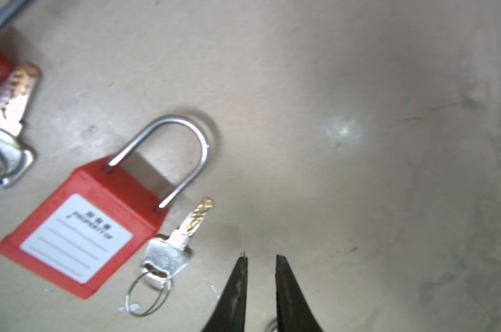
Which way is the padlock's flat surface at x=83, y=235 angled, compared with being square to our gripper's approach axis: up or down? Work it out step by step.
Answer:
Normal (right, down, forward): x=0.16, y=0.26, z=-0.95
Fingers: x=0.05, y=-0.46, z=0.89
Result: Up
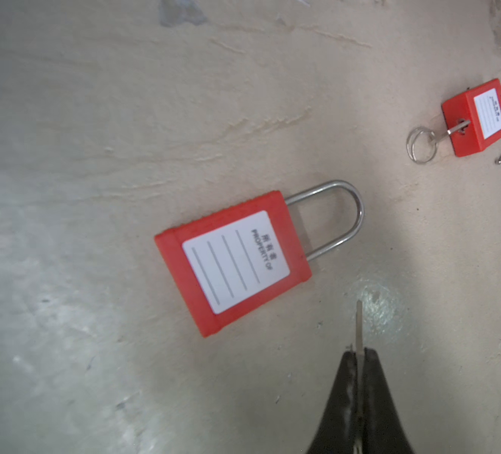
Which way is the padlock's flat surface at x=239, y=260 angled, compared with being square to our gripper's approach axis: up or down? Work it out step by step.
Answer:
Normal (right, down, forward): x=0.15, y=0.01, z=-0.99
Fingers: x=0.34, y=-0.46, z=0.82
Result: Up
